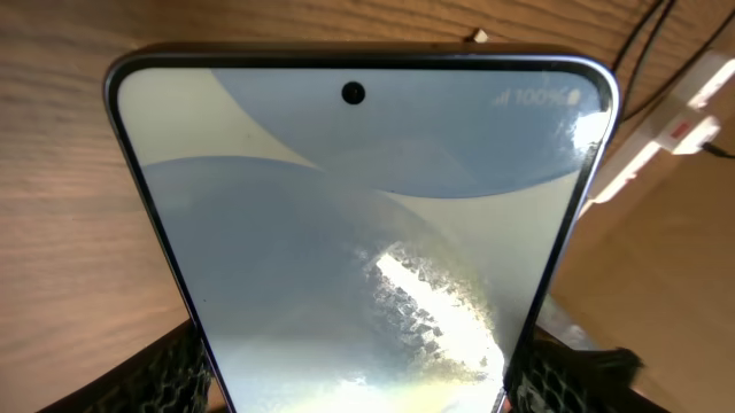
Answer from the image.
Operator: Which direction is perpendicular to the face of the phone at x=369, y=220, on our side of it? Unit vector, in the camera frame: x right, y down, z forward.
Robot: x=-0.01, y=0.54, z=-0.84
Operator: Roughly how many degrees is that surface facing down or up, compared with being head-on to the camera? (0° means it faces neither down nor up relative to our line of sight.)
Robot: down by 35 degrees
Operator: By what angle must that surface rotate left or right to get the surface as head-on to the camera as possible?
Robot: turn it right by 1 degree
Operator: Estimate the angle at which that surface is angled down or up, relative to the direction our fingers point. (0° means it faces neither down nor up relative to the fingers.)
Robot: down by 6 degrees
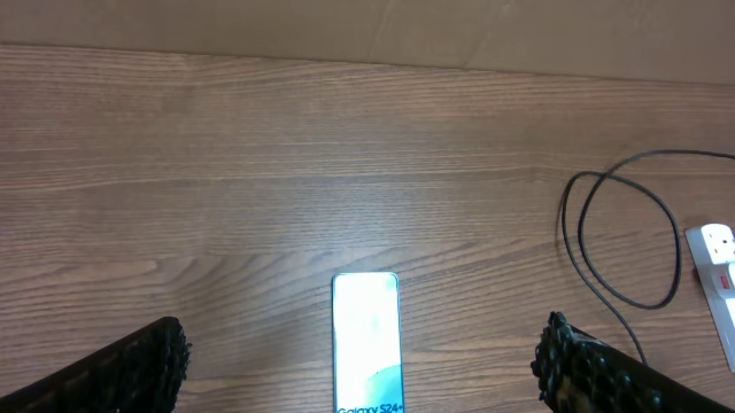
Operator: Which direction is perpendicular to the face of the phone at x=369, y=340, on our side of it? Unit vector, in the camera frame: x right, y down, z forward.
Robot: x=0.20, y=-0.25, z=-0.95
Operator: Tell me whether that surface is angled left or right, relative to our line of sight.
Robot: right
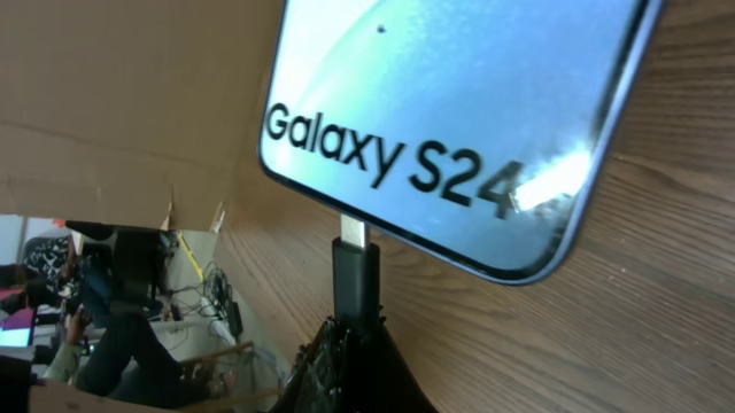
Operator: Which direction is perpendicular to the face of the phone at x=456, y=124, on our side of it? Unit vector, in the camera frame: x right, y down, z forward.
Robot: x=-0.61, y=-0.02, z=-0.79
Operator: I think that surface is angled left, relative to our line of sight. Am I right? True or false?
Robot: true
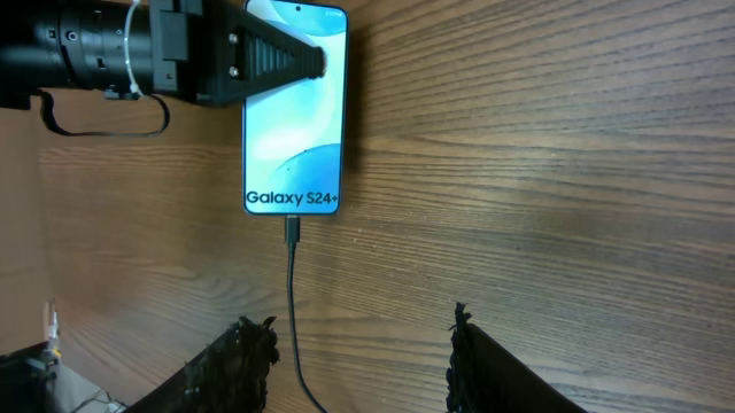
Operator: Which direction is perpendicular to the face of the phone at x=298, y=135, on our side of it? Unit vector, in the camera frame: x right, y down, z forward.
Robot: x=0.21, y=0.19, z=-0.96
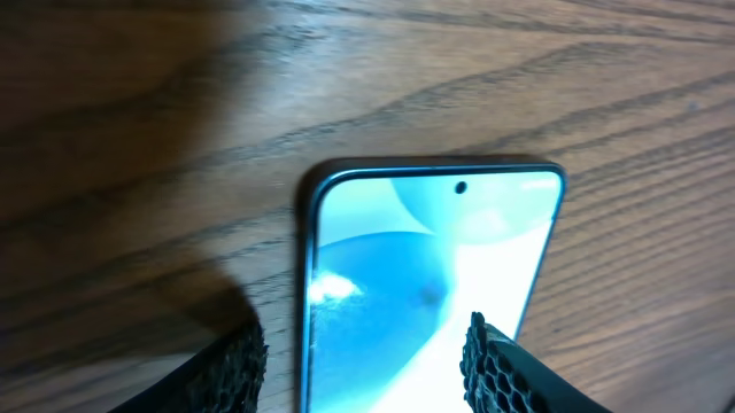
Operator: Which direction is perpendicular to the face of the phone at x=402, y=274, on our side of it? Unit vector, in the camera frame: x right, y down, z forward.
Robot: x=0.34, y=0.39, z=-0.85
